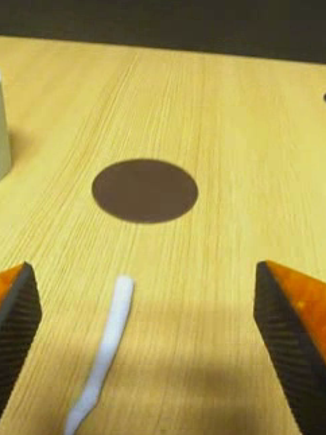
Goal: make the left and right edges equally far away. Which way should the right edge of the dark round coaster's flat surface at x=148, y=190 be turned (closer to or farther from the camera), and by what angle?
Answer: Turn it 5 degrees closer to the camera.
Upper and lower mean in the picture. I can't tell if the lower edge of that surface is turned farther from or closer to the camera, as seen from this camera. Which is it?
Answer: Closer.
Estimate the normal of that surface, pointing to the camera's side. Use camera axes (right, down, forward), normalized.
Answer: (0.08, -0.69, -0.72)
